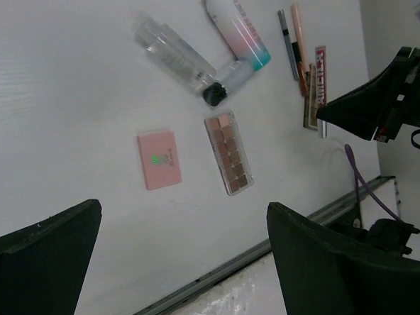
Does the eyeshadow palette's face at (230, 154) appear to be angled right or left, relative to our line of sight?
Right.
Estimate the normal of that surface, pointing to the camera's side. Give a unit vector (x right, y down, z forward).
x=0.60, y=-0.03, z=-0.80
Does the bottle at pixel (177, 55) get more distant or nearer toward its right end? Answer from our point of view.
More distant.
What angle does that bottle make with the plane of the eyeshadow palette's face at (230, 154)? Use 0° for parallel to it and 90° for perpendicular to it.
4 degrees.
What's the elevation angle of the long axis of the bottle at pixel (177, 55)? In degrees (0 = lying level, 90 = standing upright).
2 degrees.
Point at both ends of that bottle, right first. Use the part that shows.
(210, 85) and (141, 23)
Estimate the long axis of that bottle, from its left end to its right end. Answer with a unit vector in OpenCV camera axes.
x=0.72, y=0.54, z=0.43
